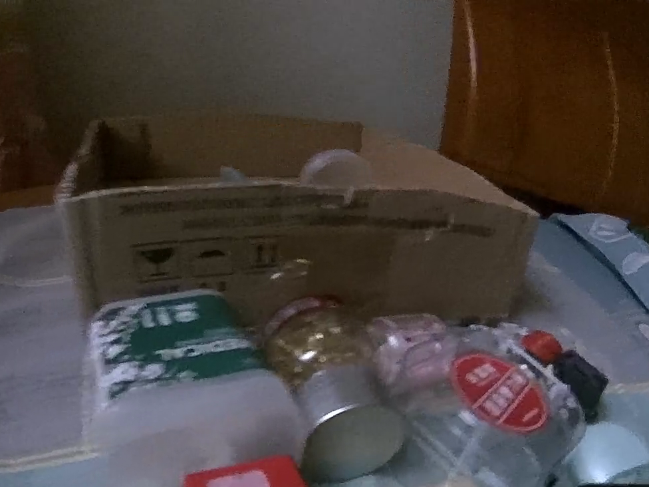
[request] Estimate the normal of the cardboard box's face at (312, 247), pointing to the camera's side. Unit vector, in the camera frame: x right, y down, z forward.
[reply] (0.35, 0.39, -0.85)
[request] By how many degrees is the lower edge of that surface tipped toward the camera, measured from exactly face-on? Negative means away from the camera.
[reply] -25
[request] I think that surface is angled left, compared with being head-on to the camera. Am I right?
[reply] no
